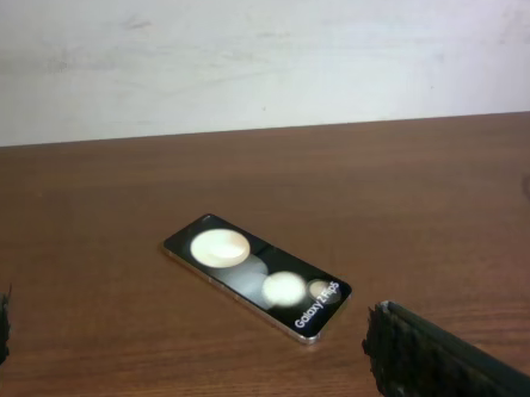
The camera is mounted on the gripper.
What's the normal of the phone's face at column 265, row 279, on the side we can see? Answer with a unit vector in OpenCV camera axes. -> (0.03, -0.83, -0.55)
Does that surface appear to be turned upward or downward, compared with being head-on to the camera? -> Upward
